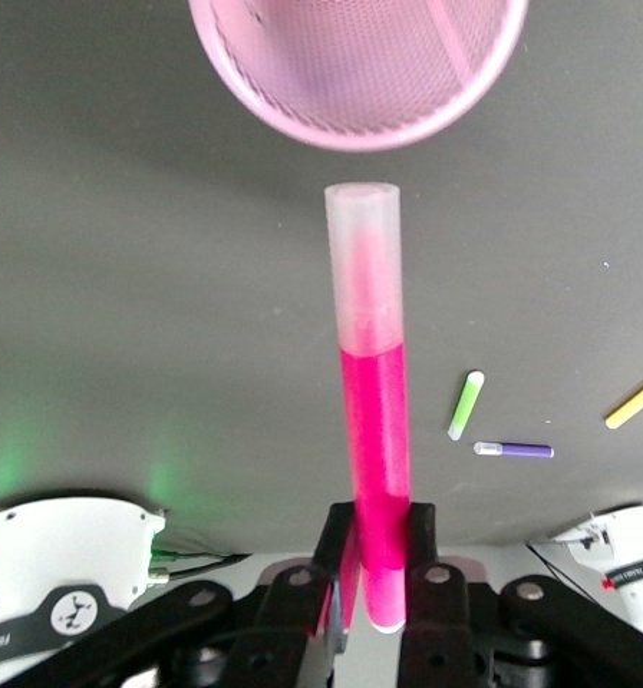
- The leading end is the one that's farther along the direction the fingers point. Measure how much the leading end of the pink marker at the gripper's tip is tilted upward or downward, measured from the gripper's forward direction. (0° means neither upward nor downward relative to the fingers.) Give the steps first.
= Ends: lower (389, 631); upper (363, 183)
Axis, upper to lower (right, down, forward): [0.09, 0.90, 0.43]
Fingers: [0.17, -0.08, 0.98]
Result: 68 degrees downward.
